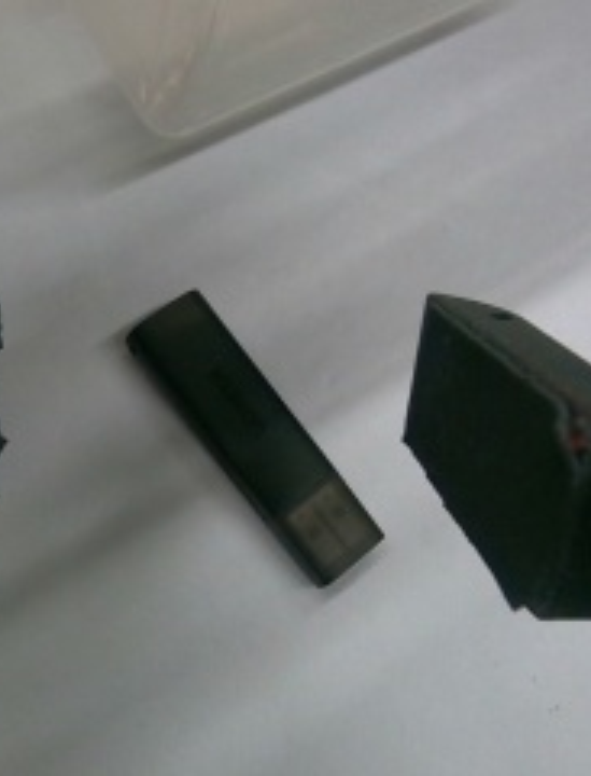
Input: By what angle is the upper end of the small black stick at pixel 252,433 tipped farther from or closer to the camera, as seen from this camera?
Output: Farther from the camera by 3°
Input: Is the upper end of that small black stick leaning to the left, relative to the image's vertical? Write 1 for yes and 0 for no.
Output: 1
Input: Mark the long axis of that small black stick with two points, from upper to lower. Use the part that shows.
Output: 154,310 and 355,562
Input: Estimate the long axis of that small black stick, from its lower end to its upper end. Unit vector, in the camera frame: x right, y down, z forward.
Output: (-0.63, -0.77, 0.06)
